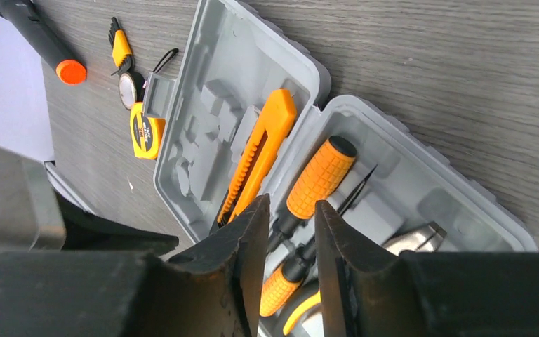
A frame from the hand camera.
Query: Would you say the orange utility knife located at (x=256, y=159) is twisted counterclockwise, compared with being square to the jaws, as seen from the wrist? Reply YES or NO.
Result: NO
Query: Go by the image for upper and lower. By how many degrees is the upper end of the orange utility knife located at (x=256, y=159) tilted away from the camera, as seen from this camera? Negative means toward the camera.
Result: -38
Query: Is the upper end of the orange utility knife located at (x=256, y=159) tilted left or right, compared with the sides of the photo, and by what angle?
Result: 25° right
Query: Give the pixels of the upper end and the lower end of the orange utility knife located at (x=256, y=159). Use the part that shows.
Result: (x=288, y=90) and (x=224, y=228)
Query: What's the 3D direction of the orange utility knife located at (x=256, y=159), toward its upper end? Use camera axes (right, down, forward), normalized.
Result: x=0.36, y=-0.72, z=-0.59
